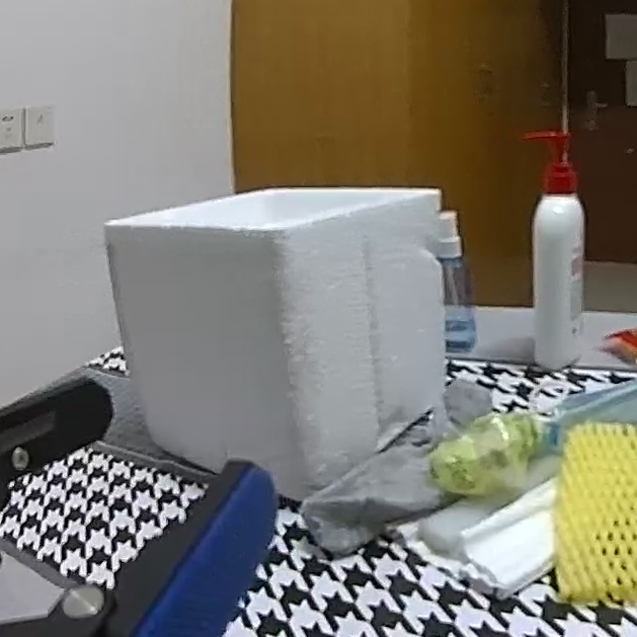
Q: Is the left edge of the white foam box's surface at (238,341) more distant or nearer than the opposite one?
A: More distant
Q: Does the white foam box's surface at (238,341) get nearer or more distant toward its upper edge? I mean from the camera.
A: Nearer
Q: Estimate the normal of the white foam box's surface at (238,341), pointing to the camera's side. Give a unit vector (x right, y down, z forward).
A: [-0.60, 0.28, -0.75]
